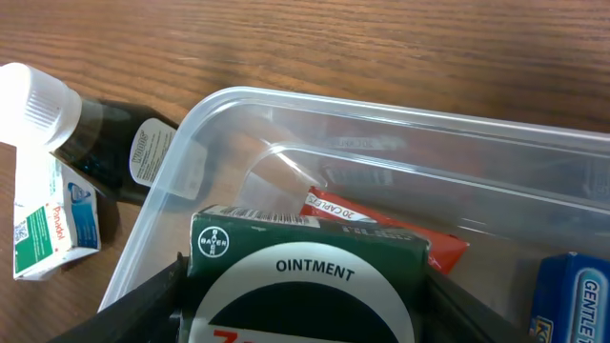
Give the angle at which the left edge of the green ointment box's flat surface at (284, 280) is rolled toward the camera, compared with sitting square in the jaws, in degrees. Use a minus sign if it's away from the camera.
-1
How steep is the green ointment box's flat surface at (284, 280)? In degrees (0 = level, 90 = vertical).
22°
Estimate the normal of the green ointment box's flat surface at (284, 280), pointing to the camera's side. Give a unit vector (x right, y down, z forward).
x=-0.02, y=-0.05, z=-1.00
